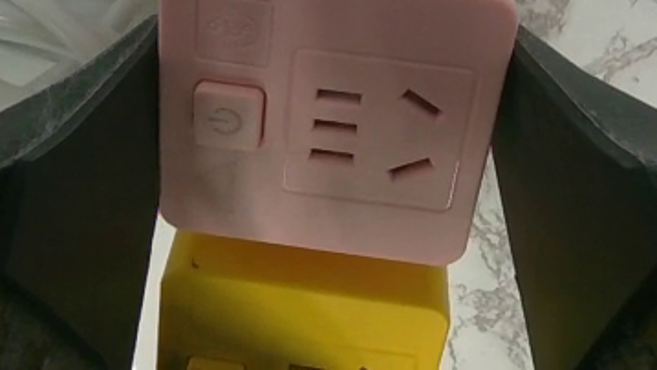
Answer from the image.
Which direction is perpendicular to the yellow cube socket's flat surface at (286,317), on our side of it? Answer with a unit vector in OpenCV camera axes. (-0.08, 0.61, -0.79)
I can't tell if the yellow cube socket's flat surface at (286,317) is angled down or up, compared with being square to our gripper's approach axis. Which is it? up
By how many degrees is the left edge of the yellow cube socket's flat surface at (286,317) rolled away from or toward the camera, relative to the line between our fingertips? 4 deg away
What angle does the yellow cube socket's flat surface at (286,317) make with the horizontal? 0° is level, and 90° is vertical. 3 deg
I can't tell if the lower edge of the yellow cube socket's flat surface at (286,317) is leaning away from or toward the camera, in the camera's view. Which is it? away
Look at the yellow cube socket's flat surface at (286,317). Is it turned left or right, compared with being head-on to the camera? left
